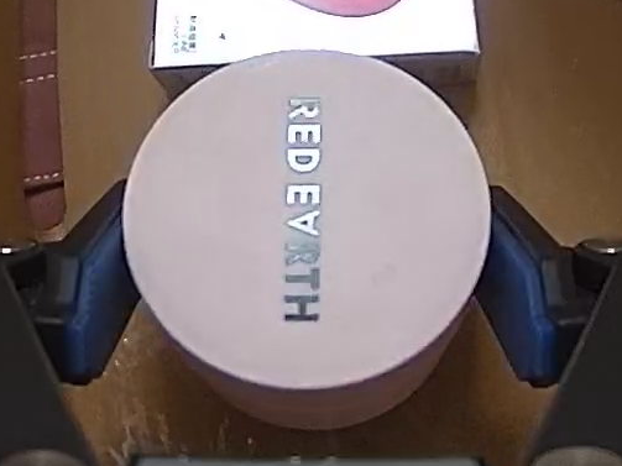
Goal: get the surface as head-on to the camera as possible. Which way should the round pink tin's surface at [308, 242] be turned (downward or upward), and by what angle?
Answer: Turn it downward by 19 deg.
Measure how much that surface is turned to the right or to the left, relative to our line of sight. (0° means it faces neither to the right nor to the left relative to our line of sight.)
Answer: To the left by 2 deg.
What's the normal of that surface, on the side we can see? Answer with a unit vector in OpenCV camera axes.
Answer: [-0.03, -0.33, -0.94]
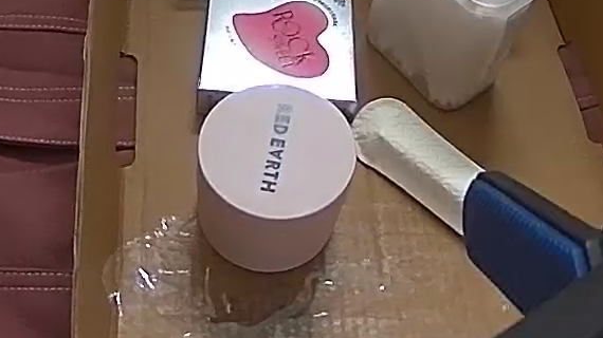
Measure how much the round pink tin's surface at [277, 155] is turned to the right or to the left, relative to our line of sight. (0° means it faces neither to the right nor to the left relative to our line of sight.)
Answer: To the right by 7 deg.
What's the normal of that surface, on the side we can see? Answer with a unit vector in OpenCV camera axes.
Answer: [0.13, -0.47, -0.87]
